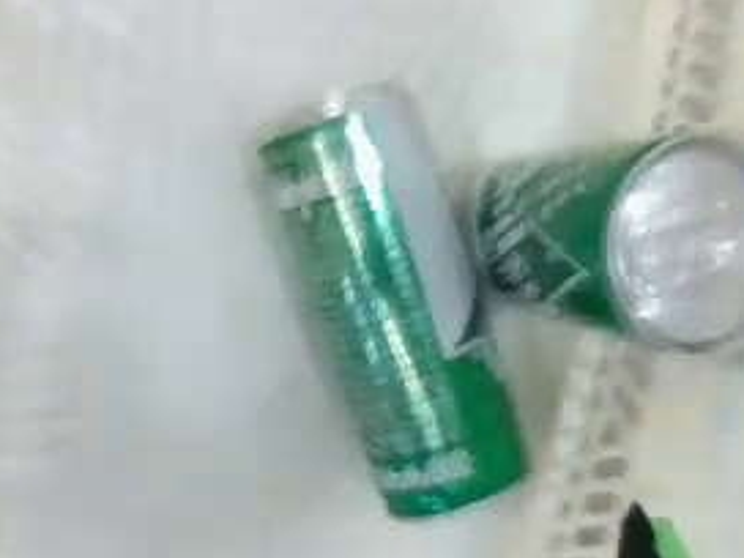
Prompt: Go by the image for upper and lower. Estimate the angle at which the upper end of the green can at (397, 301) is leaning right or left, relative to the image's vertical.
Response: 18 deg left

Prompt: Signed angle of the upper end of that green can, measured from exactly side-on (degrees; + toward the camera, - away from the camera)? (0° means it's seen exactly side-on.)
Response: 6

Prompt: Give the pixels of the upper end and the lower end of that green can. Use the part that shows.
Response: (330, 97) and (462, 506)

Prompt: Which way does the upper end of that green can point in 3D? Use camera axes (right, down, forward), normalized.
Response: x=-0.31, y=-0.95, z=-0.07

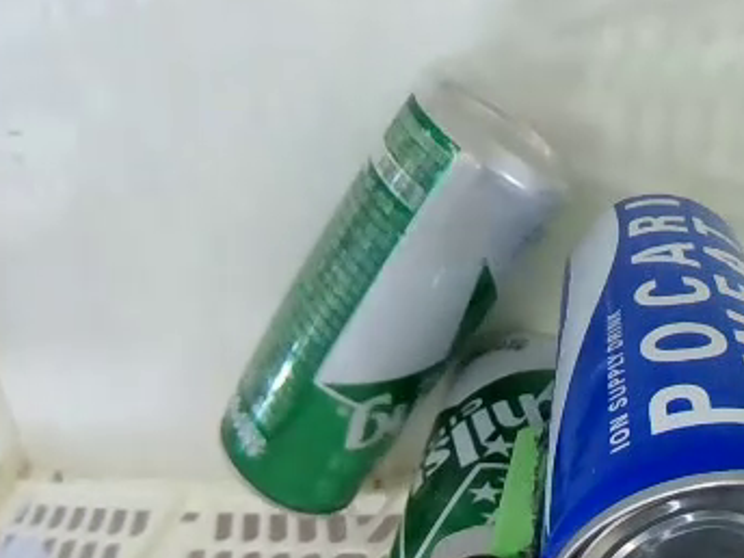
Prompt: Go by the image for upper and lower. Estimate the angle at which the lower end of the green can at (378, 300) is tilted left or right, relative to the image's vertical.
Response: 30 deg left

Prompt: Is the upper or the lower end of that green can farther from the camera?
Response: The lower end

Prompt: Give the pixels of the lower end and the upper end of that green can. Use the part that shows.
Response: (269, 499) and (498, 108)

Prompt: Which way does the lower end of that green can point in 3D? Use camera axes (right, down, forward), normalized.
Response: x=-0.48, y=0.80, z=0.36

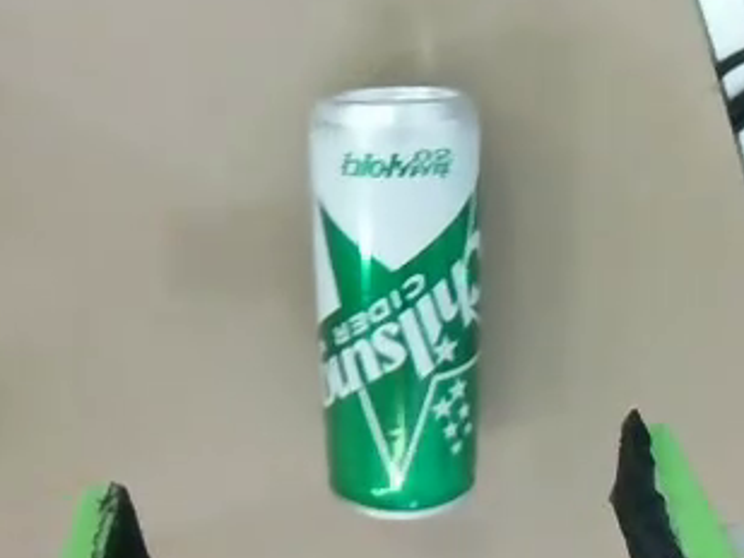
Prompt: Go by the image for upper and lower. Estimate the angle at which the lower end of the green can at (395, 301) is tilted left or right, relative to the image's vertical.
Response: 3 deg right

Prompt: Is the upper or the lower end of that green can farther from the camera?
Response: The lower end

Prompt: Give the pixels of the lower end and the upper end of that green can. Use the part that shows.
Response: (407, 516) and (382, 87)

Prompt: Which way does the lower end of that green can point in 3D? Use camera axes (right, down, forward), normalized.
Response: x=0.07, y=0.96, z=0.29

